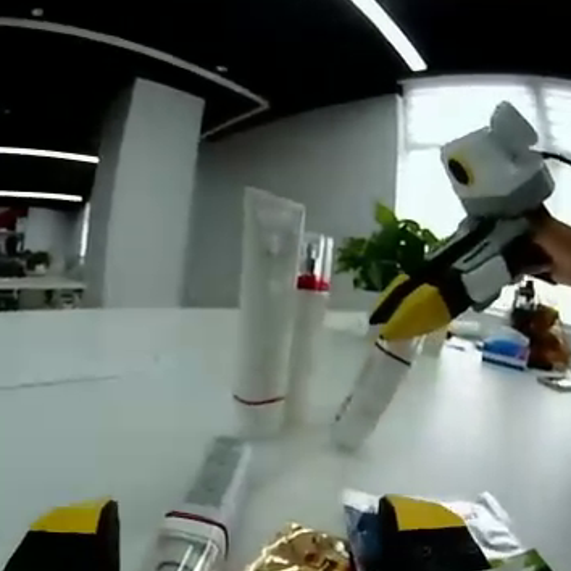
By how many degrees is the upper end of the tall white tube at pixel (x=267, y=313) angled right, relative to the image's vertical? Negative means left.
4
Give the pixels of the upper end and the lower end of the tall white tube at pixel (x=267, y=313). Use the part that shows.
(x=275, y=190) and (x=257, y=437)
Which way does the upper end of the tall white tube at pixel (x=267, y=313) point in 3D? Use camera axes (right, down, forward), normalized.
[0.08, -1.00, -0.03]
